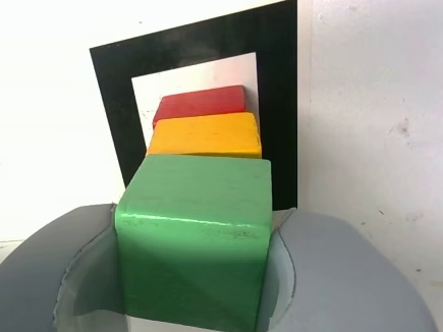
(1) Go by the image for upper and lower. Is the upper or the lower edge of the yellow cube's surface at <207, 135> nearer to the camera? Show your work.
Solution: Normal (right, down, forward): (-0.05, -0.89, -0.45)
Result: The lower edge
